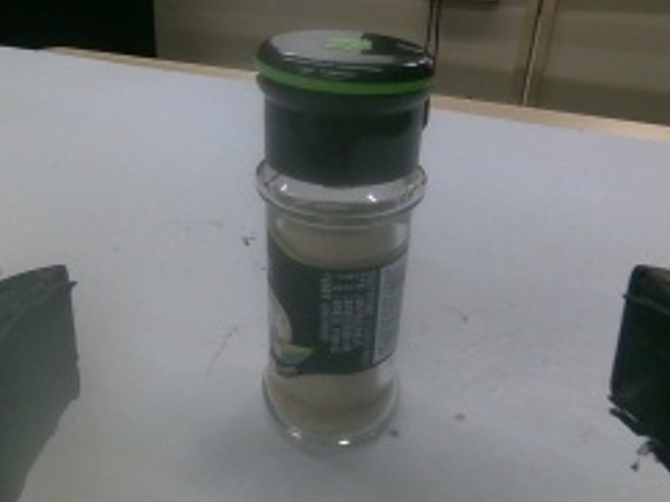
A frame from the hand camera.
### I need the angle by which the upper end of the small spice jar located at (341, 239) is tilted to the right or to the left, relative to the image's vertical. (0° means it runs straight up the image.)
to the right by 3 degrees

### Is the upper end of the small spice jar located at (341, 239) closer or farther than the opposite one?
closer

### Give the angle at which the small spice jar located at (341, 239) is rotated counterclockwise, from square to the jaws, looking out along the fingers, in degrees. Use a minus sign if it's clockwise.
0

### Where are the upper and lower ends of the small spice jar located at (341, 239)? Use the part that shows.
(350, 31) and (332, 444)

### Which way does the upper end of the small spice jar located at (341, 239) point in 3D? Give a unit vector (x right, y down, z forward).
[0.03, -0.88, -0.48]

